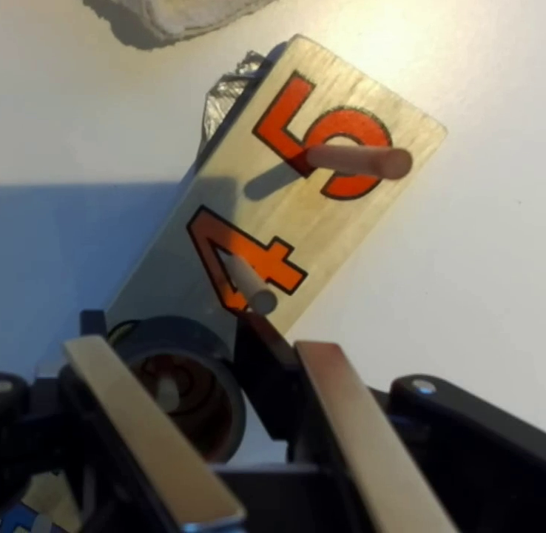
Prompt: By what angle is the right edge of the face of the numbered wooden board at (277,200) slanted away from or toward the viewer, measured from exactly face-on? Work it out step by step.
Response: Normal (right, down, forward): x=0.19, y=0.24, z=-0.95
Result: 12° away

